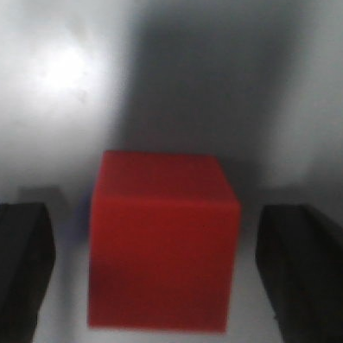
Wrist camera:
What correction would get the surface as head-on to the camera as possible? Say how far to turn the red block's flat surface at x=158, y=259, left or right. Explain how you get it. Normal (right, down, forward): (0.05, 0.30, -0.95)
Result: turn it 1° left
